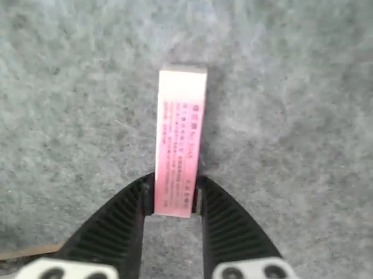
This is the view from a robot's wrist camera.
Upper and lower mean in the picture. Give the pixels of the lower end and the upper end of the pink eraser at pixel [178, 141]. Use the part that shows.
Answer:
[172, 216] and [183, 65]
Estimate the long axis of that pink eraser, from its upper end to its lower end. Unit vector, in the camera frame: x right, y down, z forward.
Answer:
x=-0.08, y=0.85, z=0.51
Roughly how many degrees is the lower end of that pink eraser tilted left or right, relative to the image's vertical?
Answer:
4 deg left
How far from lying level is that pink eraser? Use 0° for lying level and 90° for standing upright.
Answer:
6 deg
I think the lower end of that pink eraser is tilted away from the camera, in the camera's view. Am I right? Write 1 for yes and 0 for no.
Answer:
1
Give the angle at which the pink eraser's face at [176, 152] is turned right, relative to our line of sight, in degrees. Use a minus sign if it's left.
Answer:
-10
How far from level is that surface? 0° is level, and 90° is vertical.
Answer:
7 deg
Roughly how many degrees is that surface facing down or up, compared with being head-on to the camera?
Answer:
34 deg down
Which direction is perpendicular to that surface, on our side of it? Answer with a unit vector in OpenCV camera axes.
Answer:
x=-0.12, y=0.51, z=-0.85
